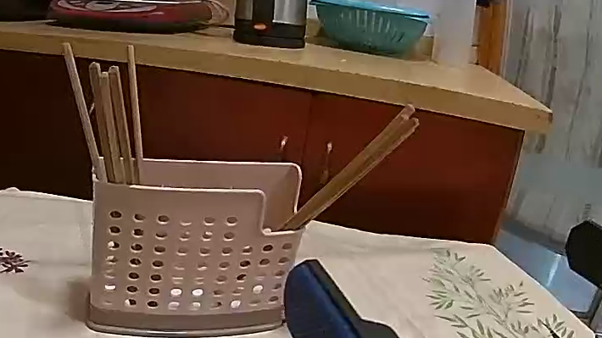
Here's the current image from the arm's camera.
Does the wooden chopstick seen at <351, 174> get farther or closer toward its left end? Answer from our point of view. Farther.
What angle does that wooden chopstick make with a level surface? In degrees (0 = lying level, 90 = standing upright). 54°.
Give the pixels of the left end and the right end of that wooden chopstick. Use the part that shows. <283, 233> and <417, 112>
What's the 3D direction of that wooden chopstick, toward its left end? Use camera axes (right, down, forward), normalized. (-0.67, 0.60, 0.43)
